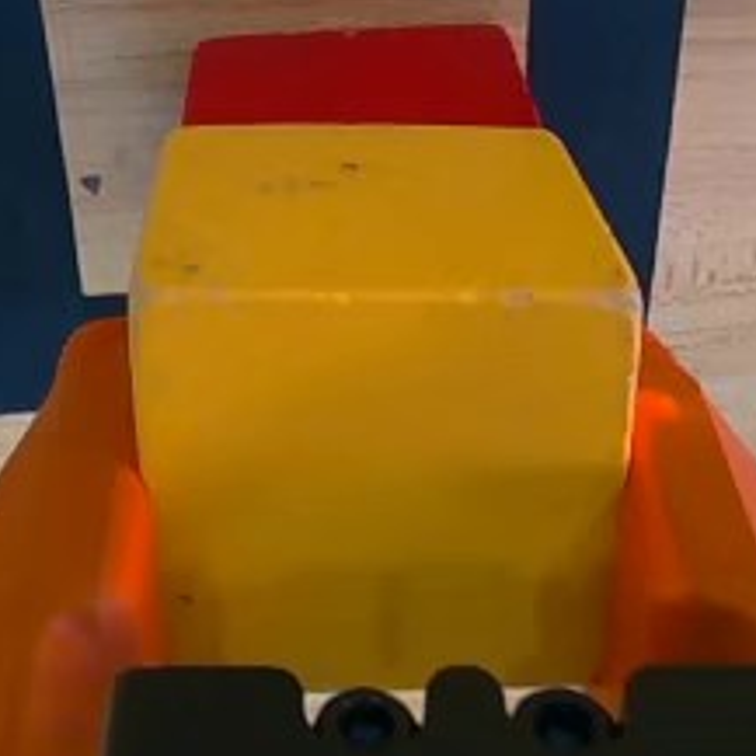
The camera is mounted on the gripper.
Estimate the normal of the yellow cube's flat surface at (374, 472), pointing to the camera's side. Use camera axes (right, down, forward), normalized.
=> (0.04, 0.48, -0.88)
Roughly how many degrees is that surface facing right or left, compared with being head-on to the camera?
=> right by 2 deg
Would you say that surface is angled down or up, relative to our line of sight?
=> down
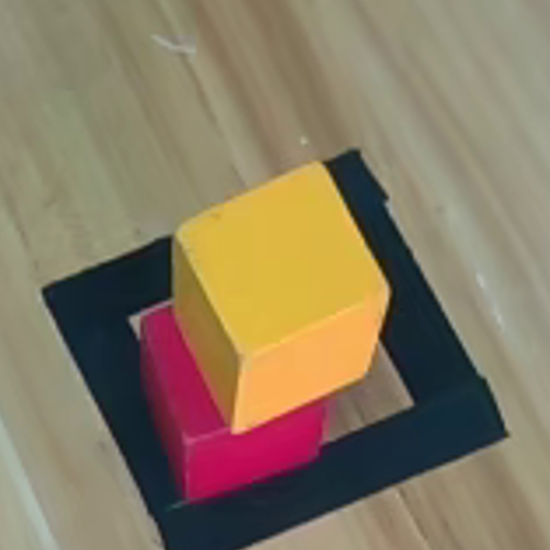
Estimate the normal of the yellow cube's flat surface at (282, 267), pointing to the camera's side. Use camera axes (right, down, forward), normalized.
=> (0.03, -0.55, -0.84)
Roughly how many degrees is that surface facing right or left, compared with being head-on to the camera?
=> right by 2 deg
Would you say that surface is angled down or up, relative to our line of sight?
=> up
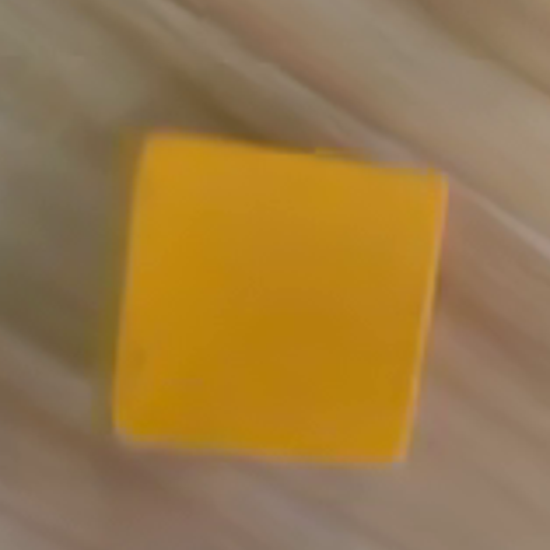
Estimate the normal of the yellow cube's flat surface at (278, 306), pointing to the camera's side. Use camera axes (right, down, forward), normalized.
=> (0.20, 0.14, -0.97)
